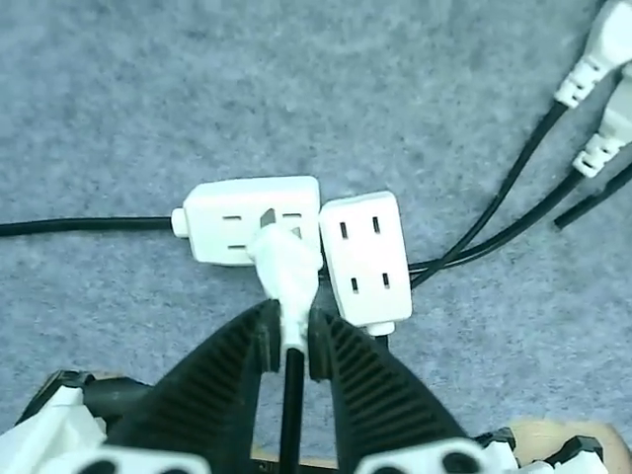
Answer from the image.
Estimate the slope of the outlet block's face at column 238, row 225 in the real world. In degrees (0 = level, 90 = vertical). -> 3°
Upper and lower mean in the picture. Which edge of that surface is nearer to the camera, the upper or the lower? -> The upper edge
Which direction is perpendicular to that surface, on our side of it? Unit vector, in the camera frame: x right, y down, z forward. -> (0.02, 0.39, -0.92)
